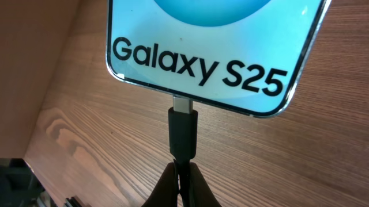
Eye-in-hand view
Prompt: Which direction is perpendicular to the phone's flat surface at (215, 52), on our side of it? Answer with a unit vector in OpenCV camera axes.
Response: [-0.27, 0.23, -0.93]

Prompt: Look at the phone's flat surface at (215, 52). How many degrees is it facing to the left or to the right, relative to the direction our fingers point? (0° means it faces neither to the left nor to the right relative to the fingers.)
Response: 16 degrees left

